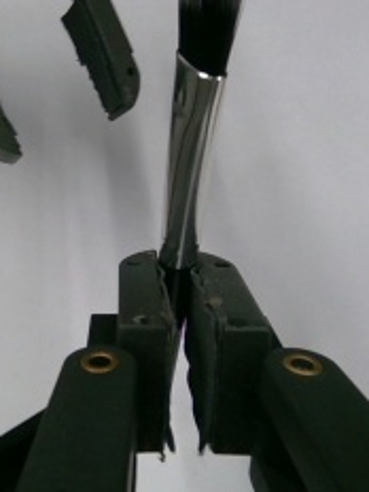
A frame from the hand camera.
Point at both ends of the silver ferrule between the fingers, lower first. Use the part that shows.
176,269 and 205,58
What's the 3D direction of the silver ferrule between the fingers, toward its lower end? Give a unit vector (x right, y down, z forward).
[-0.11, 0.78, 0.61]
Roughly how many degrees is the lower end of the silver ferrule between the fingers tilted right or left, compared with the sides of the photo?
Left by 8°.
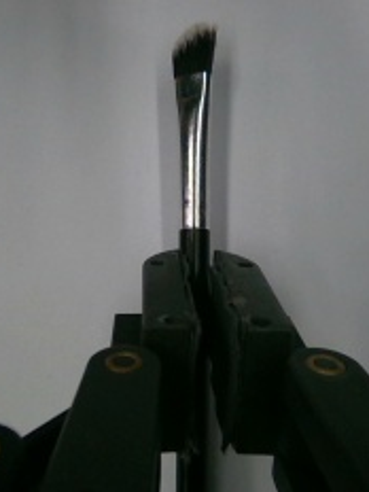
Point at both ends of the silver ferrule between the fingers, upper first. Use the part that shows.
193,73 and 193,228
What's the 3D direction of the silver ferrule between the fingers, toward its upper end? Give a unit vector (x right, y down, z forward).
[0.00, -1.00, 0.03]
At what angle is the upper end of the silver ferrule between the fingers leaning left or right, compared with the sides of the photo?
0°.
